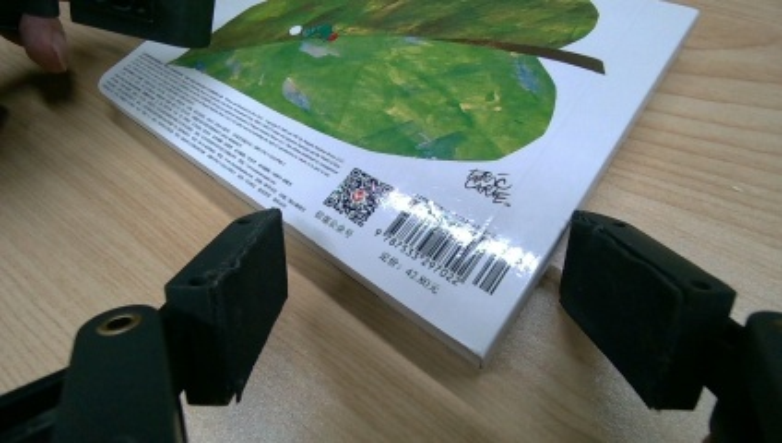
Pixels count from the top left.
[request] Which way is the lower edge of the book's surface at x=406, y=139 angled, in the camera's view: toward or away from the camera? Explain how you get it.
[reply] Normal (right, down, forward): x=-0.17, y=-0.45, z=-0.87
Result: Toward the camera.
